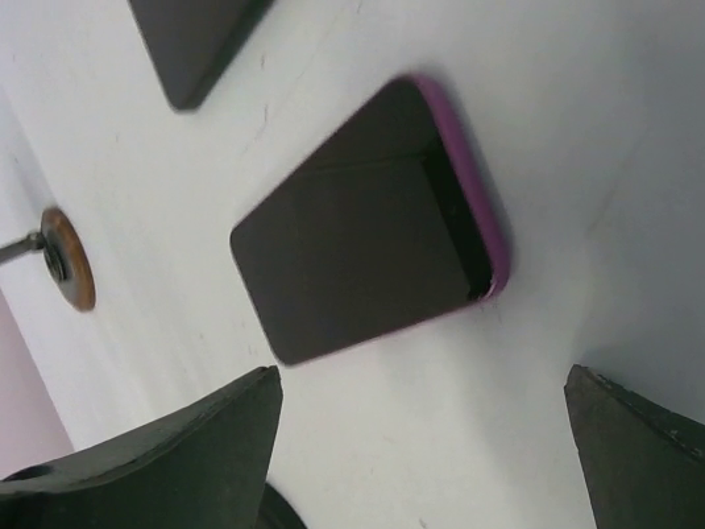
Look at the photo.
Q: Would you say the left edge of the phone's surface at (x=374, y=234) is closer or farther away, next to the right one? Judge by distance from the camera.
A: Farther away.
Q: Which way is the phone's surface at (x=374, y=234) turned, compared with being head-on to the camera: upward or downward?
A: Downward.
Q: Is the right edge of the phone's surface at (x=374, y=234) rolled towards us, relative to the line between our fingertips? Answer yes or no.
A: Yes.
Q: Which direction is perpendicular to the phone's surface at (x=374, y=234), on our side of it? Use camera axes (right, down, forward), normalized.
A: [-0.75, 0.23, -0.61]
